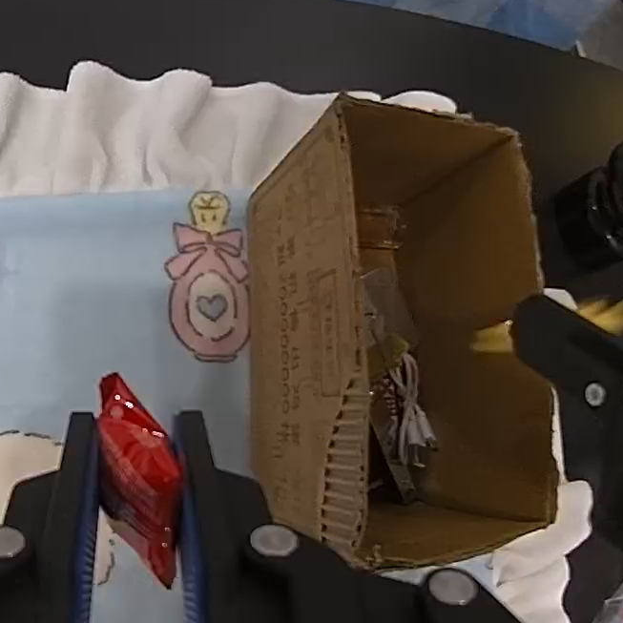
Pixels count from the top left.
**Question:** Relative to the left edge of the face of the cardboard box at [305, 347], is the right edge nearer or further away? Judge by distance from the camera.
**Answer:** Nearer

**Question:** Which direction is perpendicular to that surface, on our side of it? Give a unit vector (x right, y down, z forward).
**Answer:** x=-0.91, y=-0.02, z=-0.42

